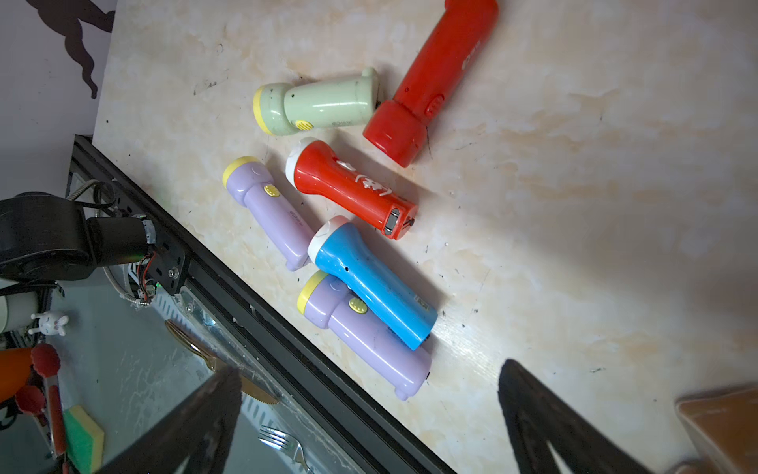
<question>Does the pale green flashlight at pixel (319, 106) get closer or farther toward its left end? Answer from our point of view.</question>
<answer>Farther.</answer>
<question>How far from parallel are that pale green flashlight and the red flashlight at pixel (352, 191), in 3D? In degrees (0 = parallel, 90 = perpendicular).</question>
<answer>28°.</answer>
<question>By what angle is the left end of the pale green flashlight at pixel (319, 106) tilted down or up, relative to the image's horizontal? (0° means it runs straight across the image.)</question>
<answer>Down by 8°.</answer>
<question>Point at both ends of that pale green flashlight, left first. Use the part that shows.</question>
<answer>(255, 115) and (380, 97)</answer>
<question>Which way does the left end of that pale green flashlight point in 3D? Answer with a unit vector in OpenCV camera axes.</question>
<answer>[-0.95, -0.04, 0.32]</answer>
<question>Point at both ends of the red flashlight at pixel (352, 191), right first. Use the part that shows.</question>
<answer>(411, 226) and (290, 152)</answer>
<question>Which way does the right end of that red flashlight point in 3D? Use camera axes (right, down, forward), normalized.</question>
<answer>[0.83, 0.50, -0.25]</answer>
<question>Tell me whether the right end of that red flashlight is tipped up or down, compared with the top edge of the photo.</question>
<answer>Down.</answer>
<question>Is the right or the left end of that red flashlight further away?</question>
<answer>Left.</answer>
